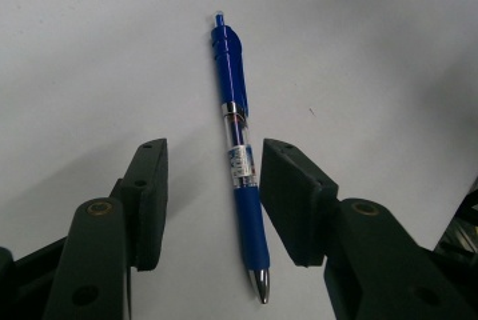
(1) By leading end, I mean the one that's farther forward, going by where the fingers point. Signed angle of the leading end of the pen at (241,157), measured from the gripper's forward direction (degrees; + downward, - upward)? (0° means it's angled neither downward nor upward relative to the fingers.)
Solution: -63
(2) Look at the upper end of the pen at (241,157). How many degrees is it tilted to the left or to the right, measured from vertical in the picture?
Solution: to the left by 8 degrees
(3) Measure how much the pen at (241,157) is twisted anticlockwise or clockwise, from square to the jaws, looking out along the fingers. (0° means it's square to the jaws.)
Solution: anticlockwise by 7 degrees
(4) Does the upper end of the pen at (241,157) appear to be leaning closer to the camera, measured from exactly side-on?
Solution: no
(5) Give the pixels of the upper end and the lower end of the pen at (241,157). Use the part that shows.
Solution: (222,11) and (260,303)
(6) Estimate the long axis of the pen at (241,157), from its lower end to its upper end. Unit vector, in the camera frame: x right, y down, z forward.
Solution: (-0.13, -0.98, 0.14)
